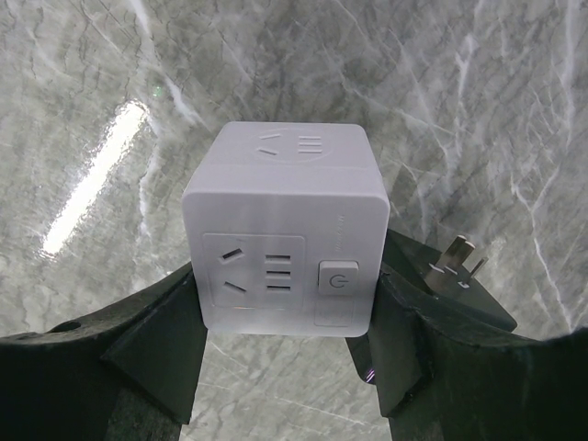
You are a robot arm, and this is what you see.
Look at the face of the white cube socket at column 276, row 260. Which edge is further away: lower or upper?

The lower edge

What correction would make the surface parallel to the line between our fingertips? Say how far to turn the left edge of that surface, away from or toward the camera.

Turn it toward the camera by 1°

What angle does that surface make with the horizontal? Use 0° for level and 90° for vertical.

11°

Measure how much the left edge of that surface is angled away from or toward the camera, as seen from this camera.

Away from the camera by 6°

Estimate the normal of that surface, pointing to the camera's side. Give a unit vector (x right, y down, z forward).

x=-0.04, y=0.51, z=-0.86

